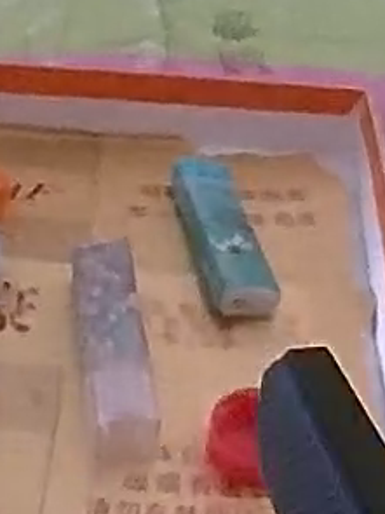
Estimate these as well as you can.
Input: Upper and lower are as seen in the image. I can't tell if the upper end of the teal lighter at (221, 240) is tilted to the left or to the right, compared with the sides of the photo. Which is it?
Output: To the left.
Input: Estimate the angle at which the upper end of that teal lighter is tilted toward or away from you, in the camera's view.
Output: Away from me by 48 degrees.
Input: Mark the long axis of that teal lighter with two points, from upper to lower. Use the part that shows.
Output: (190, 155) and (251, 324)
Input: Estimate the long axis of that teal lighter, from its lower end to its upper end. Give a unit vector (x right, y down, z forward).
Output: [-0.21, -0.64, 0.73]
